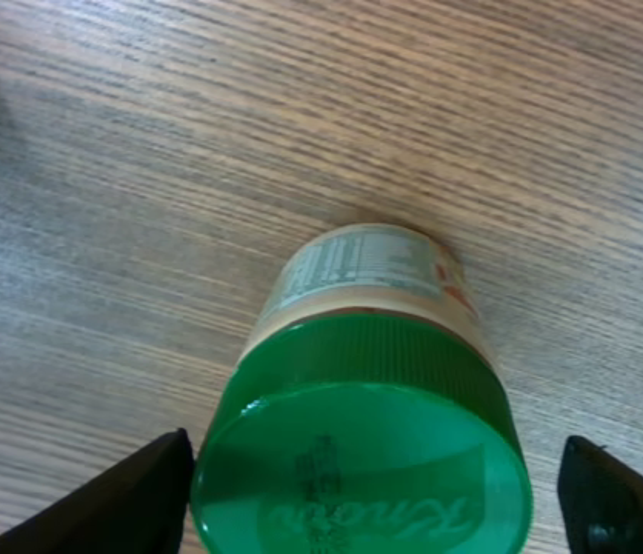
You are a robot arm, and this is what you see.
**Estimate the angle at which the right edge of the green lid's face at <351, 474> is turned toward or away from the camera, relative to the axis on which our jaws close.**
away by 2 deg

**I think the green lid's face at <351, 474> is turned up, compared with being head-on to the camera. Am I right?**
no

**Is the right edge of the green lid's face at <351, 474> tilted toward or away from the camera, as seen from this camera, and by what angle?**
toward by 1 deg

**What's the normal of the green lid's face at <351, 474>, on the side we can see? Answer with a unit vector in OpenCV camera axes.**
(-0.08, 0.32, -0.94)

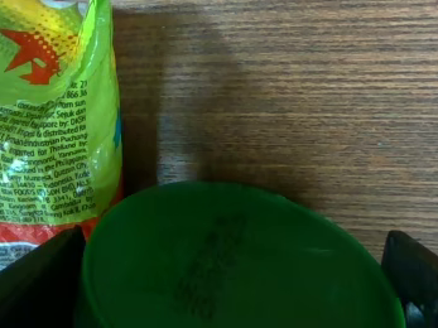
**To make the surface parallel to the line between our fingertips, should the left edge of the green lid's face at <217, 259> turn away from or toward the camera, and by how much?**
turn it away from the camera by 11 deg

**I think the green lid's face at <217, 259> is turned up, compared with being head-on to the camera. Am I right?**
yes

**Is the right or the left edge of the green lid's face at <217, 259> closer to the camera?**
left

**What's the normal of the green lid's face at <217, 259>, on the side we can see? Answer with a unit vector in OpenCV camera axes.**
(0.17, -0.85, -0.49)

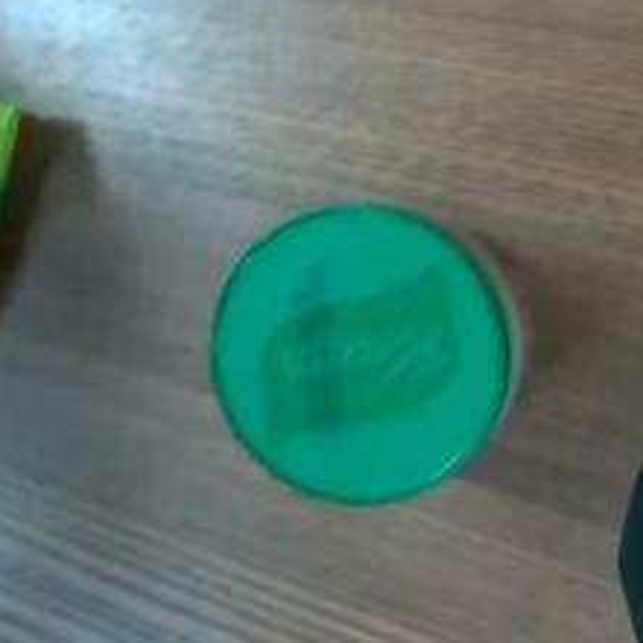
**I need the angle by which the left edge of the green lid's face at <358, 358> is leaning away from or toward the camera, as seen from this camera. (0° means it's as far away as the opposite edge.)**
away by 14 deg

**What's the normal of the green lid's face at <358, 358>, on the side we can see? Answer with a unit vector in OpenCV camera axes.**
(-0.27, 0.04, -0.96)

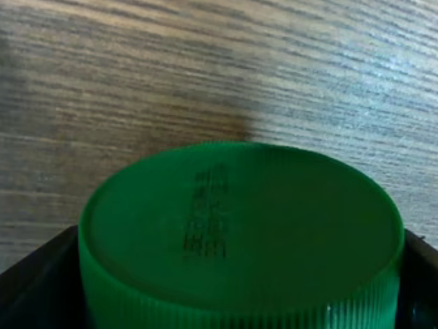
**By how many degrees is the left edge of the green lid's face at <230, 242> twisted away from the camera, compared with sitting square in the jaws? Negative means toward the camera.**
-1

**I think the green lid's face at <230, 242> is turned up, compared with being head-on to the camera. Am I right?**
yes

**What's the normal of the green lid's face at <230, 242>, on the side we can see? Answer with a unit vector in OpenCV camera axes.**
(0.00, -0.86, -0.52)

